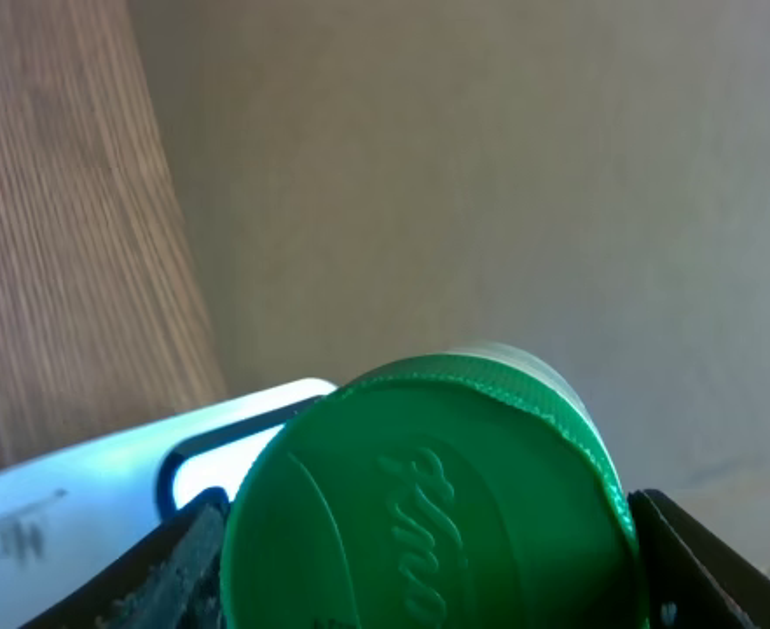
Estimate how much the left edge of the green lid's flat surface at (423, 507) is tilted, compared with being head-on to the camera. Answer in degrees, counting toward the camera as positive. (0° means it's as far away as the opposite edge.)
-7

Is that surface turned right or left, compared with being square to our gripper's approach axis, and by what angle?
Left by 4 degrees

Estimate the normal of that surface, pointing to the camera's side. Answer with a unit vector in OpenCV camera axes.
(-0.18, 0.00, -0.98)

